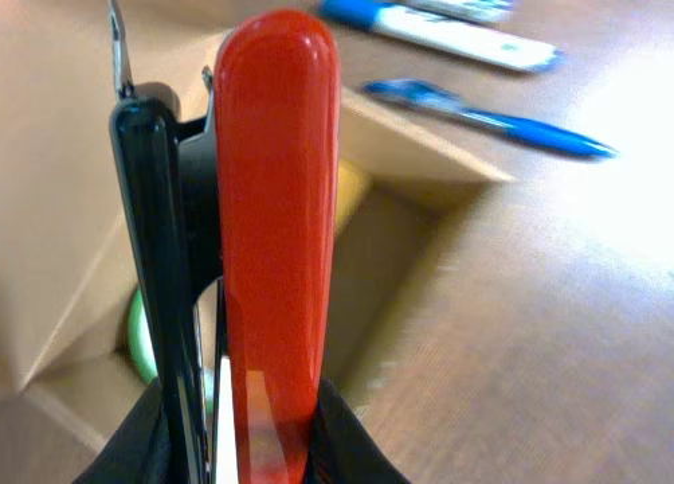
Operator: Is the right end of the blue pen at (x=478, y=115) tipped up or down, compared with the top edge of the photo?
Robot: down
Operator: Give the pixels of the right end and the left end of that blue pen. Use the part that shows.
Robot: (x=612, y=159) and (x=366, y=78)
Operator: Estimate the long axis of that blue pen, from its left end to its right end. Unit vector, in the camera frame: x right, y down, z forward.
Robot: (0.92, 0.39, -0.05)
